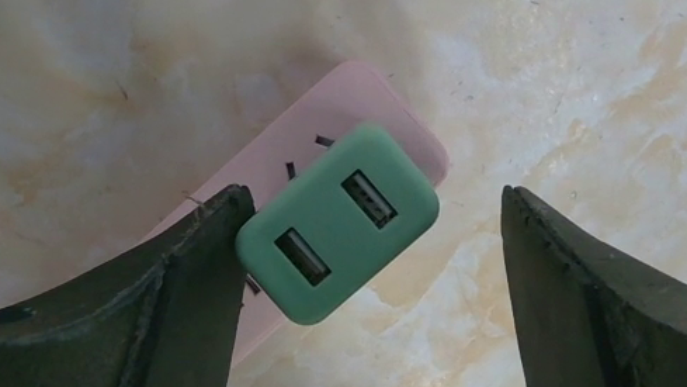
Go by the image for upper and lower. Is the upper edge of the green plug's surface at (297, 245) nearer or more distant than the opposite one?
Nearer.

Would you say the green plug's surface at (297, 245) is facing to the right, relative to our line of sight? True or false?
False.

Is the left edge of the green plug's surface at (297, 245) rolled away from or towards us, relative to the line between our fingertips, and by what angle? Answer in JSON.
{"direction": "away", "degrees": 3}

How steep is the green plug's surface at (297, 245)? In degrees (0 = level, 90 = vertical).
19°.

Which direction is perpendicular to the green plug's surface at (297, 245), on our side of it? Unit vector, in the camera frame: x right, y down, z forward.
[-0.11, 0.17, -0.98]

